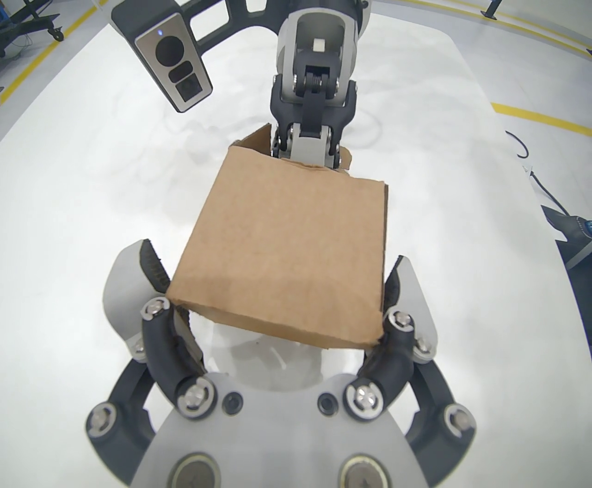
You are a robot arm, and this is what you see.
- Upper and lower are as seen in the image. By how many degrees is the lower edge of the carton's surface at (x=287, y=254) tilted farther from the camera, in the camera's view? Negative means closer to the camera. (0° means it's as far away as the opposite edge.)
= -24
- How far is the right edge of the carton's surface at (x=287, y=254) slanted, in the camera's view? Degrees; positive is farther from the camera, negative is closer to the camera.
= 6
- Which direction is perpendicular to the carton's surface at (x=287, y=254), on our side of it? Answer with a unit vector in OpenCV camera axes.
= (0.13, -0.44, -0.89)
